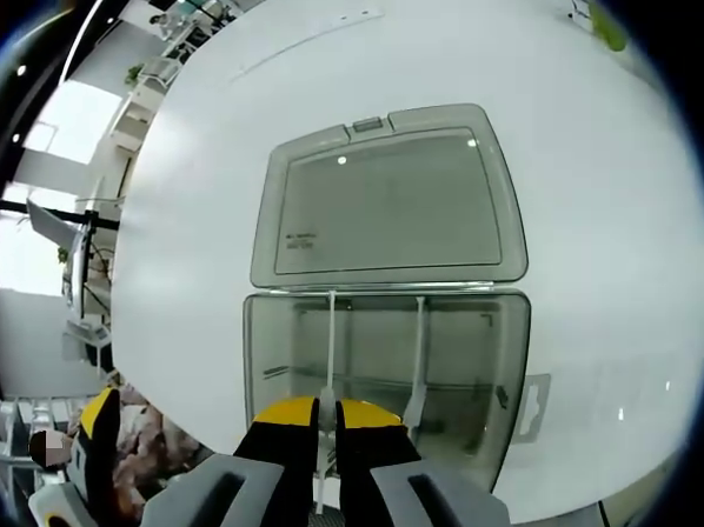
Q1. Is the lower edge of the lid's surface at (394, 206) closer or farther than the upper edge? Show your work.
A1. Normal (right, down, forward): x=-0.38, y=-0.21, z=-0.90
Result: closer

